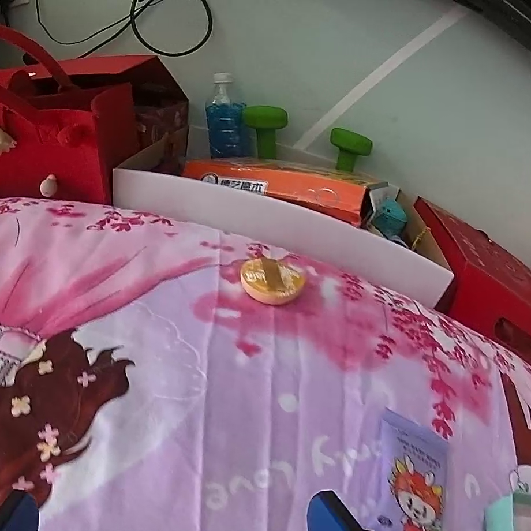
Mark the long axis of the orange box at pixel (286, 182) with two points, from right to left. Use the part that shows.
(385, 211) and (183, 165)
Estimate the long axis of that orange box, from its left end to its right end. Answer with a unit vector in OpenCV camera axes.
(0.86, 0.29, -0.42)
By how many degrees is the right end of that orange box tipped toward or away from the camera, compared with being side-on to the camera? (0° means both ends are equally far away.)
toward by 27°
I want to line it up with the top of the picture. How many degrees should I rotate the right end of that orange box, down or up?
turn it up by 13°
